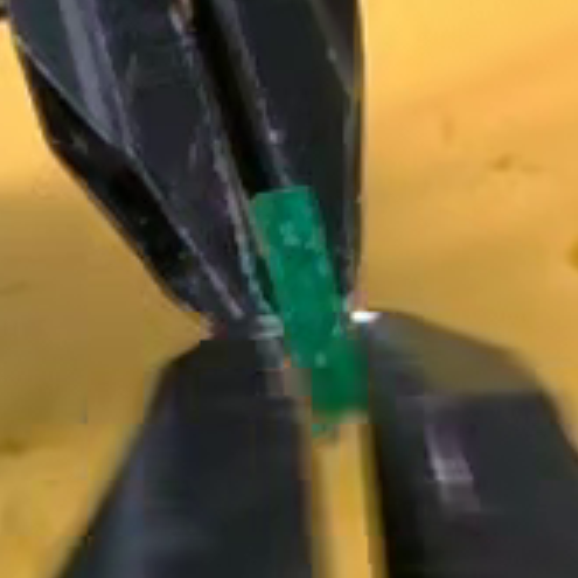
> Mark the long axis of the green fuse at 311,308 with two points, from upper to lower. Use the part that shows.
277,190 and 346,427
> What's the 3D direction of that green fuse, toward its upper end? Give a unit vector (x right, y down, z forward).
(-0.21, -0.75, 0.63)
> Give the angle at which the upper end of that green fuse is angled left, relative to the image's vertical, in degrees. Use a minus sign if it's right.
16
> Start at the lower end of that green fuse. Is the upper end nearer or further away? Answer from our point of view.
Further away.
